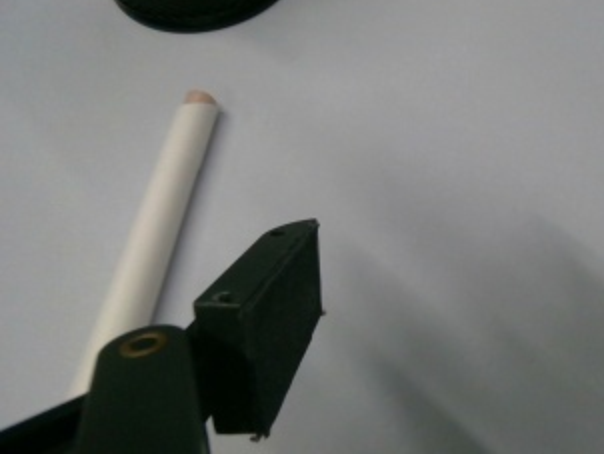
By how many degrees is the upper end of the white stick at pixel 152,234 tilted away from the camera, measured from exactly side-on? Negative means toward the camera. 16
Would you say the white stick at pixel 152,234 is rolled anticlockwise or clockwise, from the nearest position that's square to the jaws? Clockwise.
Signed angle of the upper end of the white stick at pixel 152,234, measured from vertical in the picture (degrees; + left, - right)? -21
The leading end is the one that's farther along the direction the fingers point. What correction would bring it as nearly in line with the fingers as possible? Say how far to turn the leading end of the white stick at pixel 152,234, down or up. Turn it 48° down.
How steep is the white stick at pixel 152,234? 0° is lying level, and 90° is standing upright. 2°.
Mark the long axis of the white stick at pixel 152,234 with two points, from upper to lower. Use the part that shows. 206,93 and 89,396
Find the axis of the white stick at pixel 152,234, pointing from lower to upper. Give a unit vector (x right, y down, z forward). [0.21, -0.92, 0.33]
